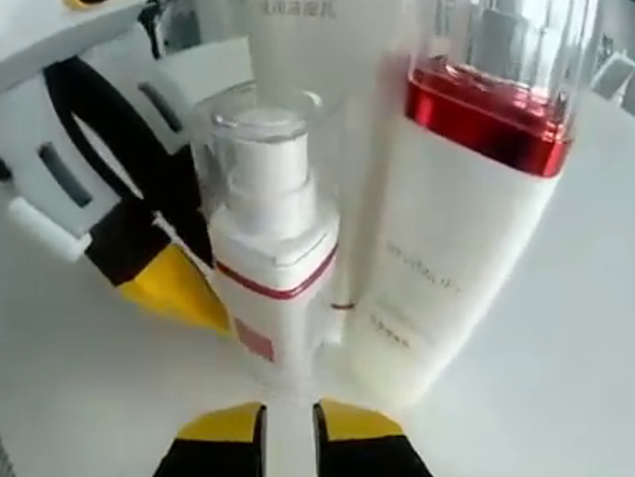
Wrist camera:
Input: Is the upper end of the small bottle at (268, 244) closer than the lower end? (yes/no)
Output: yes
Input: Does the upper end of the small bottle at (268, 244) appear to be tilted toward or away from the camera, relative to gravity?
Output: away from the camera
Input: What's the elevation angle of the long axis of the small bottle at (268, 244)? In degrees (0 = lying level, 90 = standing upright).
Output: 76 degrees
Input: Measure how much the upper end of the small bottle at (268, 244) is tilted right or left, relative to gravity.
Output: 3 degrees left
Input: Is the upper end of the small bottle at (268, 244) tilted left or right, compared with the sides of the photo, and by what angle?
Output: 8 degrees left
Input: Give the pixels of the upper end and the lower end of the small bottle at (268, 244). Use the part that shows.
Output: (249, 105) and (289, 383)
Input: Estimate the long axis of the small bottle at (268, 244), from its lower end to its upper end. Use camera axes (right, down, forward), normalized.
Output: (-0.05, -0.86, -0.51)
